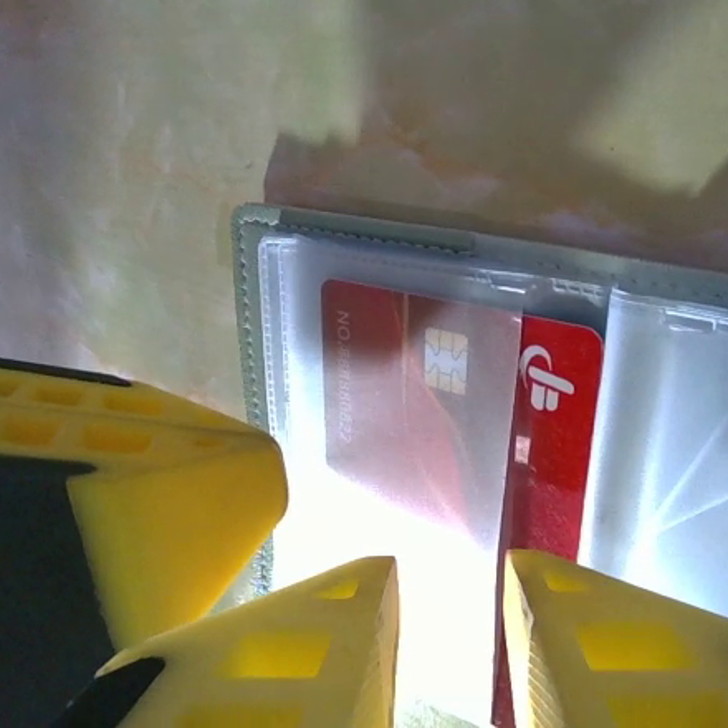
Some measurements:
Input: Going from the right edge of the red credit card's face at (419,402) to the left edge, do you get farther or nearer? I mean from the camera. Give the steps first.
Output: Normal (right, down, forward): [-0.65, 0.30, -0.70]
Result: farther
